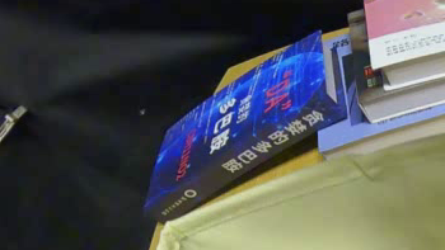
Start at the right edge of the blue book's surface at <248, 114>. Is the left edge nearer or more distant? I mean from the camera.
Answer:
more distant
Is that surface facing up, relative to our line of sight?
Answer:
yes
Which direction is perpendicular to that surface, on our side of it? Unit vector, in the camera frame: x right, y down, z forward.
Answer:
x=-0.72, y=-0.59, z=-0.38
